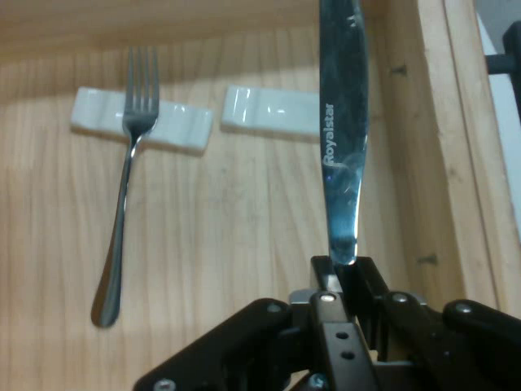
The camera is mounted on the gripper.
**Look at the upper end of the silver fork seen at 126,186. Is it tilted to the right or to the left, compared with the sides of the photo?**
Right

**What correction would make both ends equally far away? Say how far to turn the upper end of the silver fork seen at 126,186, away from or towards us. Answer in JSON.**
{"turn": "towards", "degrees": 5}

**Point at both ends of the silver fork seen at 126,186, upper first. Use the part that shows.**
150,47 and 100,326

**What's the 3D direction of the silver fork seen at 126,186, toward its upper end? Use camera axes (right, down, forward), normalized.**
x=0.14, y=-0.98, z=0.11

